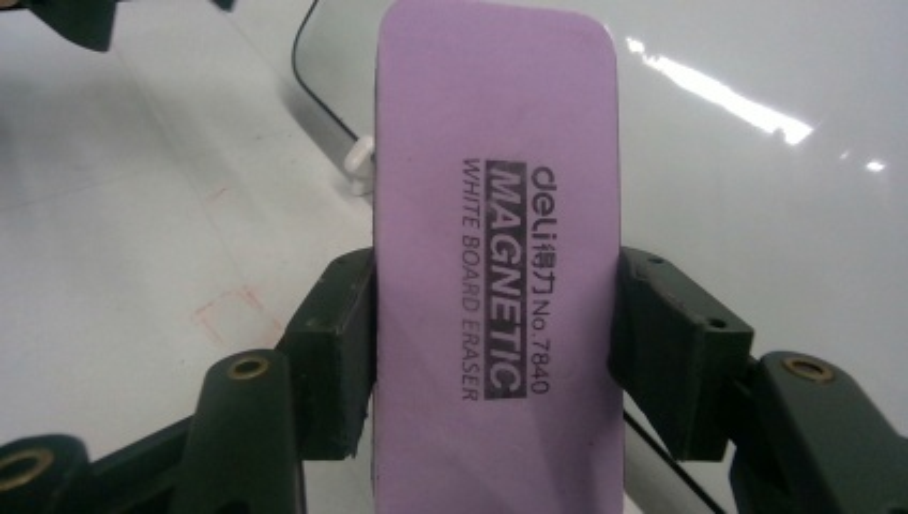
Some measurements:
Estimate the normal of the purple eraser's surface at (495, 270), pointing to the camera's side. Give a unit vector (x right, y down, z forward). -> [0.11, -0.02, -0.99]
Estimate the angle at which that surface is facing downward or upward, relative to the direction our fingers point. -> Upward by 19°
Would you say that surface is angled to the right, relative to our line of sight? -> Yes
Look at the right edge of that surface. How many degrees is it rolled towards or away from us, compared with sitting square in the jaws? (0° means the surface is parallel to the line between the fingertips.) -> Away from us by 6°
